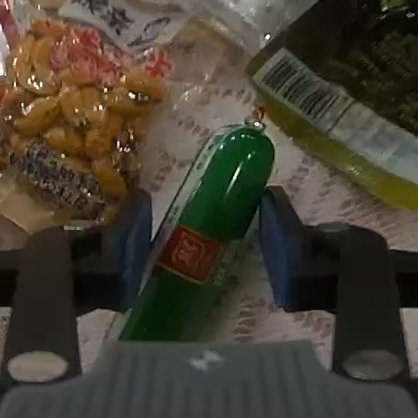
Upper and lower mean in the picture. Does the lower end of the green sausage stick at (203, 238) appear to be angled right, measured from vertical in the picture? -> Nope.
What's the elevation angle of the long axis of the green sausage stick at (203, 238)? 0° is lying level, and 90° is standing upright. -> 10°.
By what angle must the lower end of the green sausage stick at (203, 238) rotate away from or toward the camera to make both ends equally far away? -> Turn it toward the camera by 7°.
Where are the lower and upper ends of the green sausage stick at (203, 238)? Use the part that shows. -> (150, 352) and (254, 121)
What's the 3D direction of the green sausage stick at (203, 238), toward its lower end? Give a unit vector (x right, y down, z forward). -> x=-0.40, y=0.91, z=0.06
